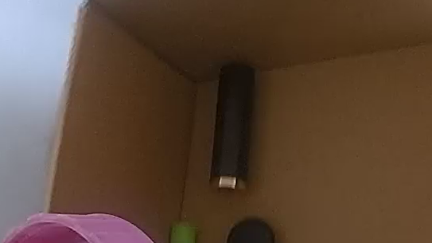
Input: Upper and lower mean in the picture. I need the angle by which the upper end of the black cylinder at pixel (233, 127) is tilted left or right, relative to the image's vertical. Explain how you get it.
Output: Ends: upper (236, 63); lower (229, 192)
Result: 3° right
